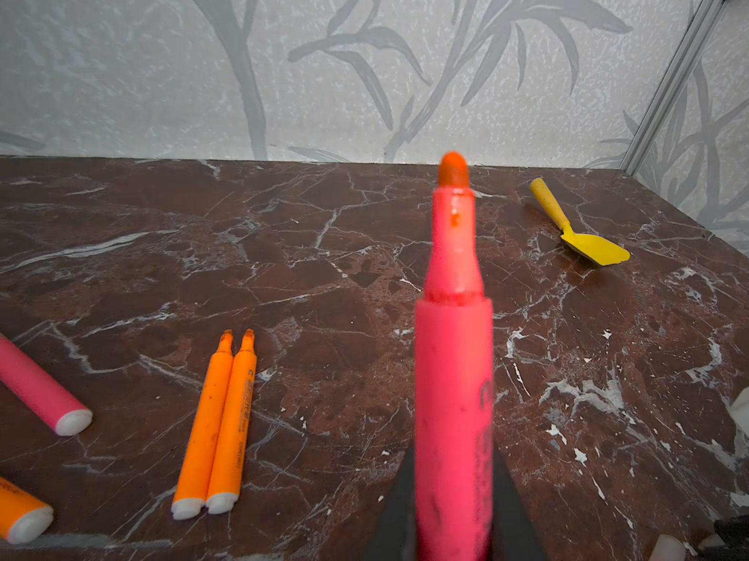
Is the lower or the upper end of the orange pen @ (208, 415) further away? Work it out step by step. Ends: upper (229, 330); lower (184, 519)
Axis, lower to upper (right, down, forward): (-0.13, -0.64, 0.75)
Result: Upper.
